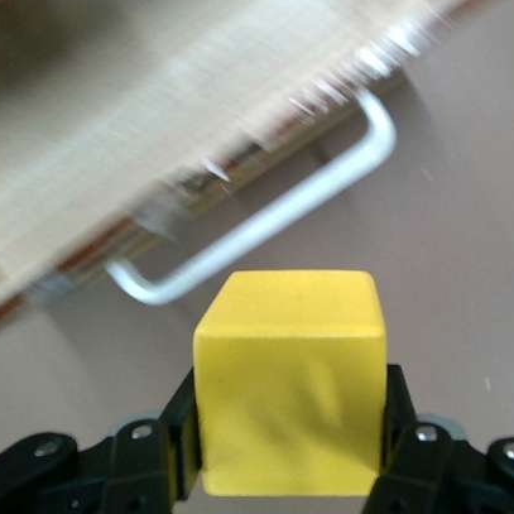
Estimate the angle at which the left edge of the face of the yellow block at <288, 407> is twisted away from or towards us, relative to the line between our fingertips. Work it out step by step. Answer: Normal (right, down, forward): (-0.14, 0.22, -0.97)
Line between the fingertips: (0.99, -0.01, -0.15)
Result: 0°
